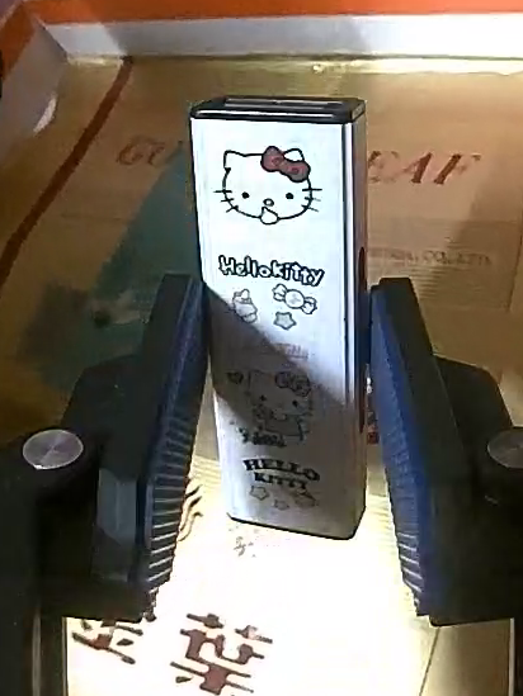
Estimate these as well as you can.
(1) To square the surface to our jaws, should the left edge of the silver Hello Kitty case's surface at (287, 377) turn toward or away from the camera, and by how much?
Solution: Turn it toward the camera by 17°
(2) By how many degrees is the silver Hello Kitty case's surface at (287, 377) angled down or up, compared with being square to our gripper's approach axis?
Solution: Up by 10°
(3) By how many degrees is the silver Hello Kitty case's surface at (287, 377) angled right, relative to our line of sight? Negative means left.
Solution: -18
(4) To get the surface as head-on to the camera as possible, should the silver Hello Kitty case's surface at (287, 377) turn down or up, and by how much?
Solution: Turn it up by 25°
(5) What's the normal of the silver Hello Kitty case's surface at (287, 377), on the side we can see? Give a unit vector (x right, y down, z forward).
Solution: x=-0.32, y=0.37, z=-0.87
